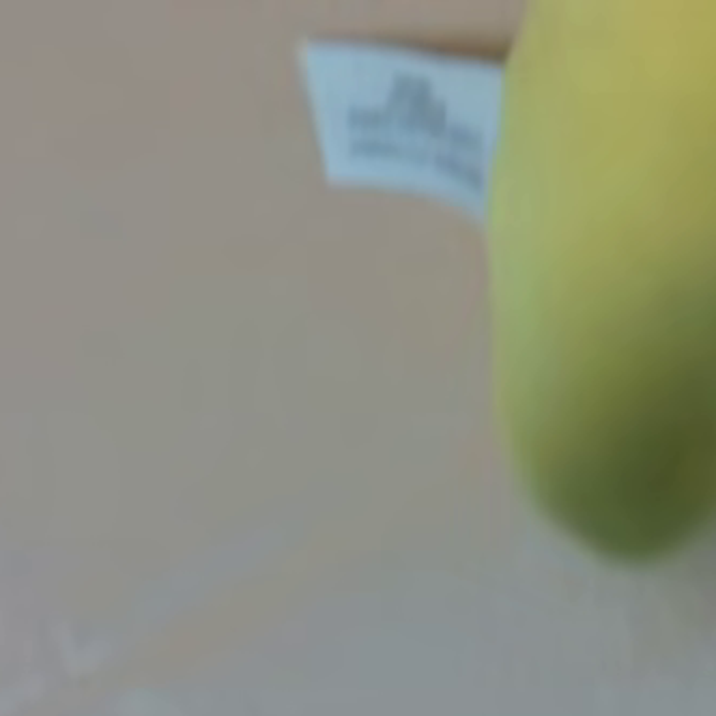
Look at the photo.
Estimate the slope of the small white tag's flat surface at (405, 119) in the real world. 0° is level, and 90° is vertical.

2 degrees

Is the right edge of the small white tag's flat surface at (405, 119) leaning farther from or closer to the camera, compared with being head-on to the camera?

closer to the camera

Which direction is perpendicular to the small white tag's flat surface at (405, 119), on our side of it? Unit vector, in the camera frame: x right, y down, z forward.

[-0.29, 0.26, -0.92]

